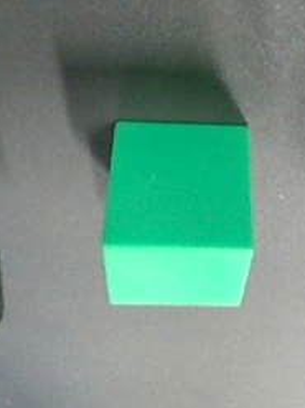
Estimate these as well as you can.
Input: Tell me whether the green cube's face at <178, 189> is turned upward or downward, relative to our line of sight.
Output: Upward.
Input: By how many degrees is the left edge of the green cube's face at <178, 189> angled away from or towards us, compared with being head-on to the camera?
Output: 0°.
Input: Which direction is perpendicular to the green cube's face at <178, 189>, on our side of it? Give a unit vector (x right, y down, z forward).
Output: (-0.03, -0.45, -0.89)
